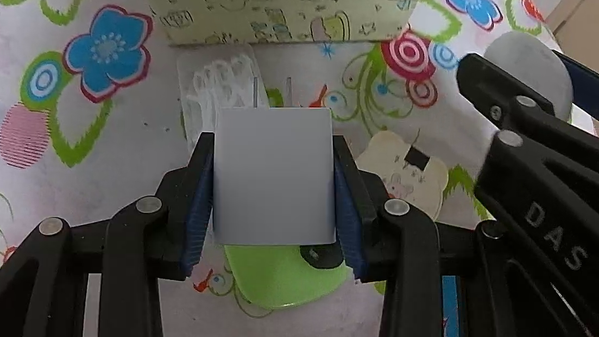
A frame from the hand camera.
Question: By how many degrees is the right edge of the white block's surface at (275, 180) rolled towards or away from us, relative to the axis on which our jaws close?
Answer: 1° away

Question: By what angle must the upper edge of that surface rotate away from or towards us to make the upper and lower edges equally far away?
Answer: turn it 5° towards us

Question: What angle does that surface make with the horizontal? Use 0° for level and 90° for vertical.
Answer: 7°

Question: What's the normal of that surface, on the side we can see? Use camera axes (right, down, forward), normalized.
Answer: (0.11, -0.13, -0.98)

